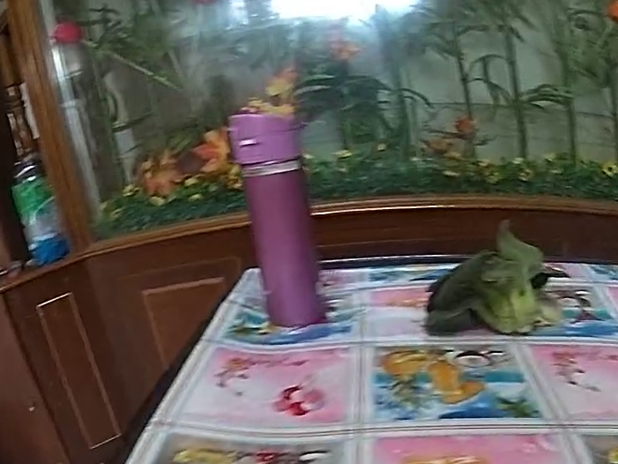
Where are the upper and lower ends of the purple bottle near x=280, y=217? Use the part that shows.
x=260, y=110 and x=297, y=326
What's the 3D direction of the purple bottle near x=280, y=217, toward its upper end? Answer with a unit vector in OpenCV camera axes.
[-0.13, -0.97, -0.21]
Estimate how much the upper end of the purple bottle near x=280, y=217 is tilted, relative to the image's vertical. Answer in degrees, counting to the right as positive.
-10
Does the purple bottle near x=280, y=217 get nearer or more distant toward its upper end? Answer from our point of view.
nearer
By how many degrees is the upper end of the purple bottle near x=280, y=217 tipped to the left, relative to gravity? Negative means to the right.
1
